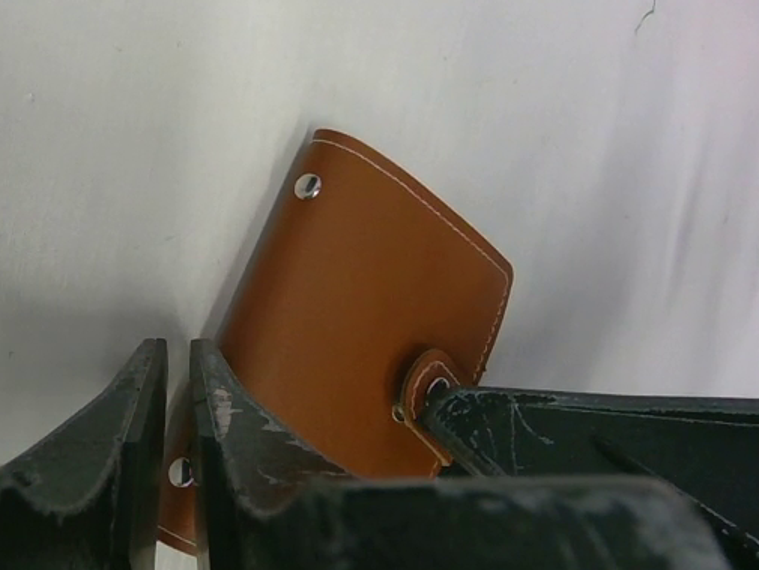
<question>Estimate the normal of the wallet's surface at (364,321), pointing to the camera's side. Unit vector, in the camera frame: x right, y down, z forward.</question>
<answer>(0.64, 0.06, -0.76)</answer>
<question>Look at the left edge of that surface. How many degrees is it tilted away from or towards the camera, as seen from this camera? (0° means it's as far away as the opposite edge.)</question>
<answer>39 degrees towards</answer>
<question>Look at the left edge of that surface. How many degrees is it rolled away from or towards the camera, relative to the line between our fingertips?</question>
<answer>23 degrees towards</answer>
